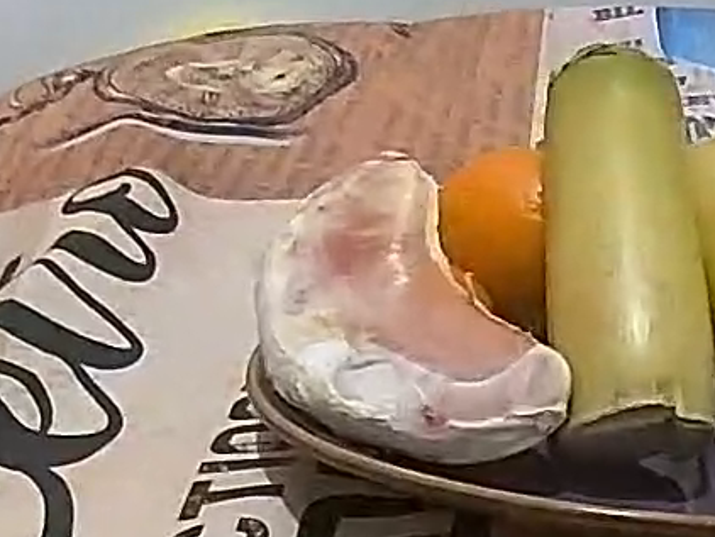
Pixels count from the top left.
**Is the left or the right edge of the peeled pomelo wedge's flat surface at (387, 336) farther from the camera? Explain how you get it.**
Normal (right, down, forward): x=-0.25, y=-0.75, z=-0.62
Result: left

